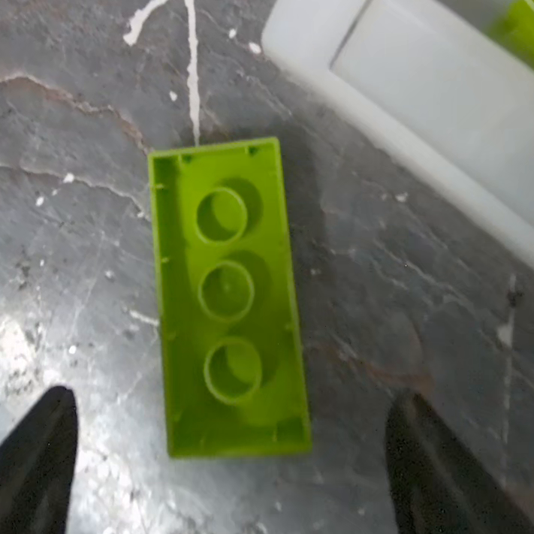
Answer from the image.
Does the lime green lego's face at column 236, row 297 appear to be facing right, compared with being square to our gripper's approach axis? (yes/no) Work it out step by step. Normal (right, down, forward): (-0.08, 0.10, -0.99)
Fingers: (-0.06, -0.67, 0.74)
Result: No.
